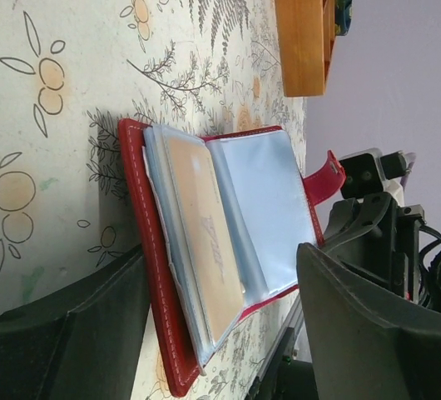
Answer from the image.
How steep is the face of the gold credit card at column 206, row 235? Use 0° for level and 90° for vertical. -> 16 degrees
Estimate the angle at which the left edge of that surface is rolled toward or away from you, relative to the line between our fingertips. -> 67 degrees toward me
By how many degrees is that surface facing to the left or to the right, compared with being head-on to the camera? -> 67 degrees to the right
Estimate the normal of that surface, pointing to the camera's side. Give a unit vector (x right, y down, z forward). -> [0.91, -0.23, -0.34]
